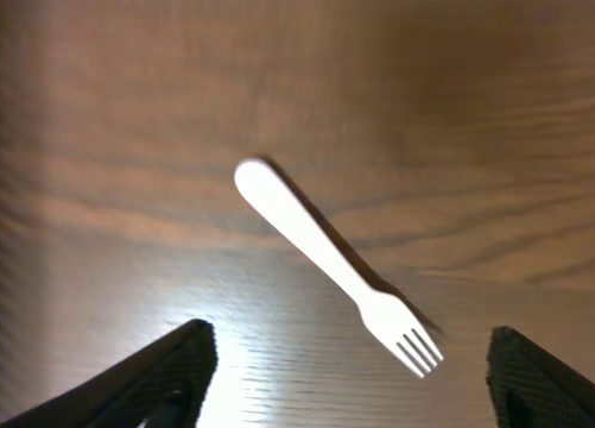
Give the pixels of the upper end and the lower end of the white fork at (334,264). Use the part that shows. (239,163) and (434,368)
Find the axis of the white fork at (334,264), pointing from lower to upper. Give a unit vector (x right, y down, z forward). [-0.68, -0.73, 0.02]
